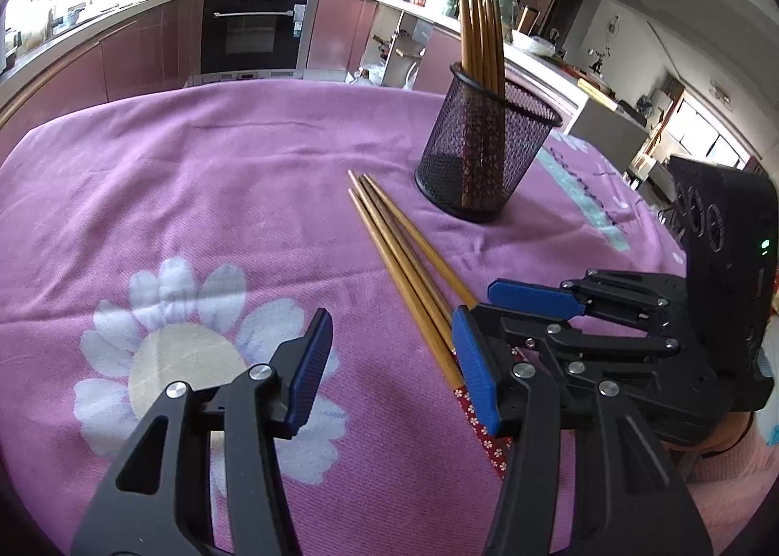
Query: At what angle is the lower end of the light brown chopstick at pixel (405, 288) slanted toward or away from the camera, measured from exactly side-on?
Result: toward by 27°
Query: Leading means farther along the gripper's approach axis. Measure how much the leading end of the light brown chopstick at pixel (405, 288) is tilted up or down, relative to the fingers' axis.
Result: up by 37°
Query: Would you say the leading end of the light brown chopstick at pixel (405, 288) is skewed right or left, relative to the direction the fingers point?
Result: left
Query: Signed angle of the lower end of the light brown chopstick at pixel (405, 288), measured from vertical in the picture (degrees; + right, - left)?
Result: 29
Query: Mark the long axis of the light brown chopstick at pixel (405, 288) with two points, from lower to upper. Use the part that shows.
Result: (460, 387) and (350, 189)
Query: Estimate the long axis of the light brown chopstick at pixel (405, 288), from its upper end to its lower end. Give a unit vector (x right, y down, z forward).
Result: [0.42, 0.79, -0.45]
